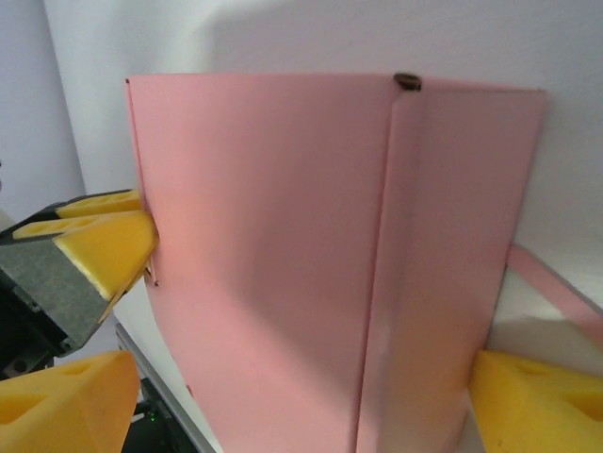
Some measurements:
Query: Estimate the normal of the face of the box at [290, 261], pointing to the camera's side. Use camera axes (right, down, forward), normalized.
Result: (-0.77, 0.23, -0.59)
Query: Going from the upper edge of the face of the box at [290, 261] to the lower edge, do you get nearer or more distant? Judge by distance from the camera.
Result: more distant
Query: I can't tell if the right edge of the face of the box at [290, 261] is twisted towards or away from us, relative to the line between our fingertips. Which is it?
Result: towards us
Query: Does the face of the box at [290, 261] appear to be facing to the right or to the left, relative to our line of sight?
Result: to the left
